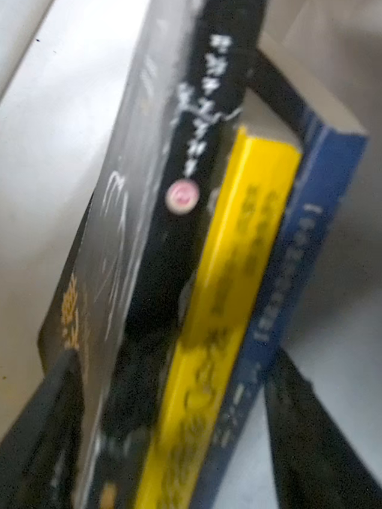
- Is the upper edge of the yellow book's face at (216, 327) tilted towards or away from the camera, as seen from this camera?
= towards
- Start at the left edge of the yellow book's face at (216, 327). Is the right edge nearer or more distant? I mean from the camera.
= more distant
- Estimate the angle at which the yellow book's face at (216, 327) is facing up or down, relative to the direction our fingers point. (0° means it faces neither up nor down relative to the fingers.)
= 13 deg up
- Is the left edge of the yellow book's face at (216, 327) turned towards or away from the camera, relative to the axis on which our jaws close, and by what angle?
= 5 deg towards
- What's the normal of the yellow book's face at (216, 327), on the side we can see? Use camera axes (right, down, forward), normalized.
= [0.16, 0.47, -0.87]
